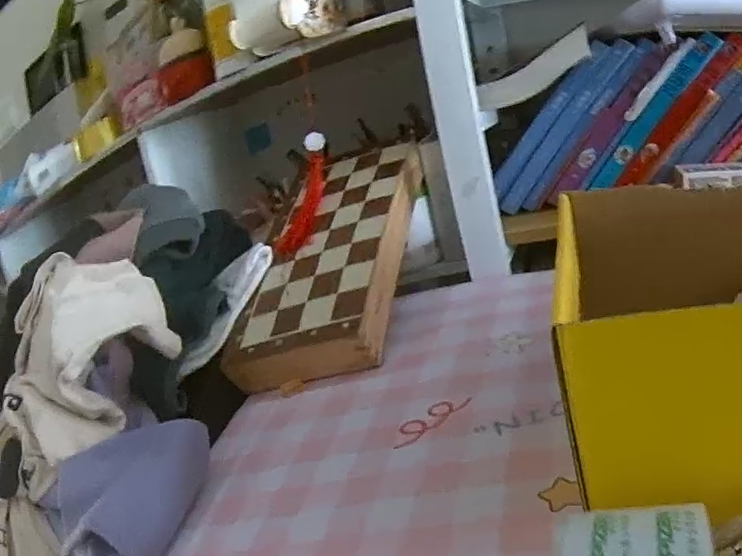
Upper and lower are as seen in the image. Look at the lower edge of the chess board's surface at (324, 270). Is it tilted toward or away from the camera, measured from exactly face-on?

Toward

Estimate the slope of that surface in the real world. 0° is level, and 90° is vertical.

25°

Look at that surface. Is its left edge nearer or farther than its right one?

Farther

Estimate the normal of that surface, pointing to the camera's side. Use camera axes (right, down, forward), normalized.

x=-0.41, y=-0.68, z=-0.62

